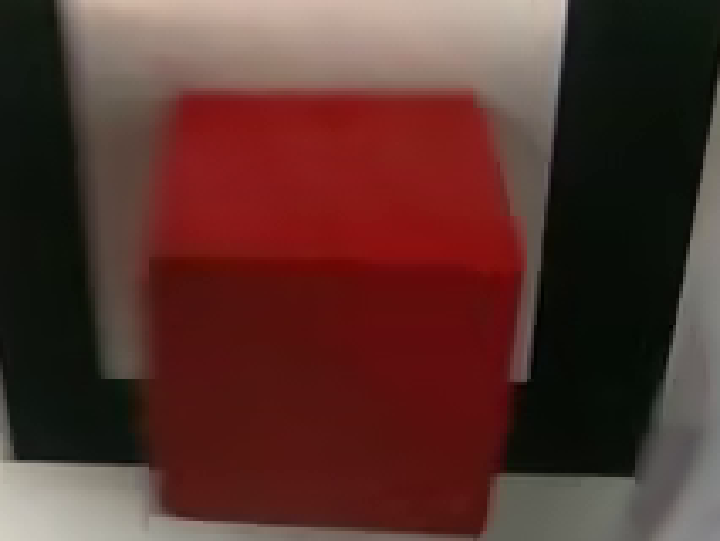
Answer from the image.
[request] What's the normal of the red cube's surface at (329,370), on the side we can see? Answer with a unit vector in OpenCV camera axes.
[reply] (0.03, 0.59, -0.80)
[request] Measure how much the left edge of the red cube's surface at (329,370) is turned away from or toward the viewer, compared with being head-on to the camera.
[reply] 1 degree toward
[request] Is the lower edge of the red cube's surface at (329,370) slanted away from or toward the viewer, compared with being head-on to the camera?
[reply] away
